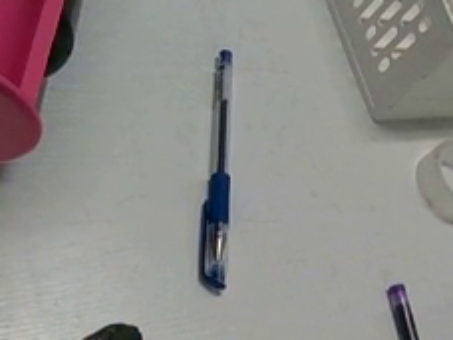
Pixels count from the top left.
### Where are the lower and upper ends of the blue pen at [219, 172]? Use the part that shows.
[212, 291] and [226, 50]

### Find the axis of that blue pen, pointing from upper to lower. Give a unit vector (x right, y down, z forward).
(-0.05, 0.84, -0.54)

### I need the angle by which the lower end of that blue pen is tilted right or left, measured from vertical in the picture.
left by 3°

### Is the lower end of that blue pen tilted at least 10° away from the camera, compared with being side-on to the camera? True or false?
false

